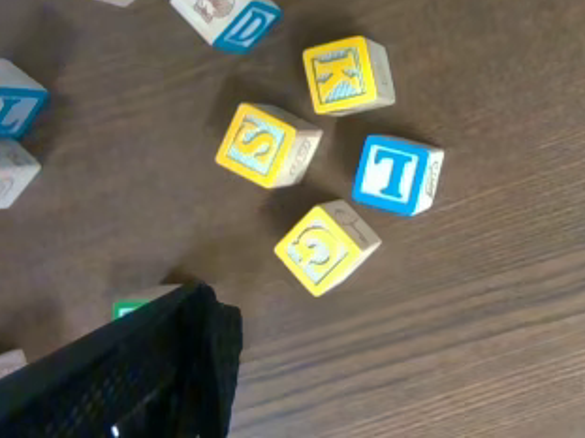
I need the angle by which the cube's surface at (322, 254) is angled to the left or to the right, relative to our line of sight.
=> 23° left.
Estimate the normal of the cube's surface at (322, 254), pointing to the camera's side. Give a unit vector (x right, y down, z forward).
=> x=-0.42, y=0.13, z=-0.90
